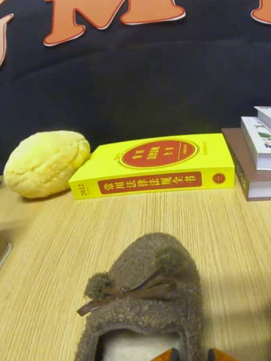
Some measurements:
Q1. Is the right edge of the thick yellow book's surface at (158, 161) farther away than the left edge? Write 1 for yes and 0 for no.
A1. 0

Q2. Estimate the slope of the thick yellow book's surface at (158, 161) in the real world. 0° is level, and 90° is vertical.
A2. 3 degrees

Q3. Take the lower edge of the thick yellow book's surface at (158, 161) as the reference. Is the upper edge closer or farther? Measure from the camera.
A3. Farther

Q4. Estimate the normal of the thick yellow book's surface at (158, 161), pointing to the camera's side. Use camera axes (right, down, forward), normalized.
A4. [-0.20, -0.85, -0.48]

